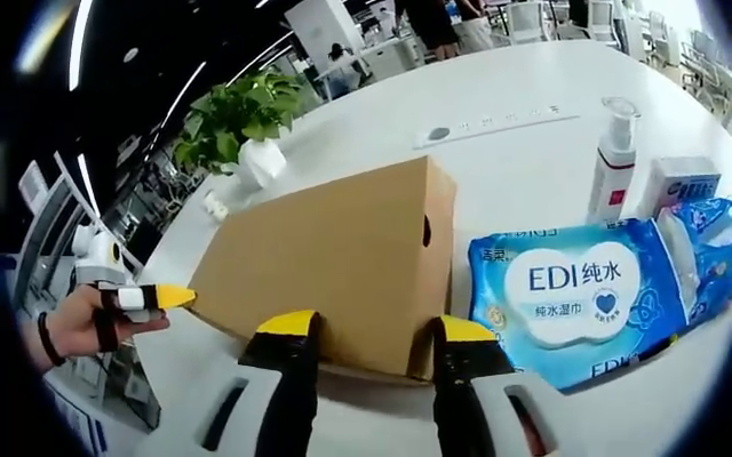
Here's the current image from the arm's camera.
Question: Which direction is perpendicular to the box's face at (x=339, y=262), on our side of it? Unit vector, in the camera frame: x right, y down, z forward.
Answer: (-0.46, -0.56, -0.69)

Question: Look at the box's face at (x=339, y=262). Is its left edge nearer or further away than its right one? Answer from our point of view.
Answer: Further away

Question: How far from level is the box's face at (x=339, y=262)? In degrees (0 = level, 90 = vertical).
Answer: 5°

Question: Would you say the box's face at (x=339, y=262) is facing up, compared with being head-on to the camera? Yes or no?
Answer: Yes

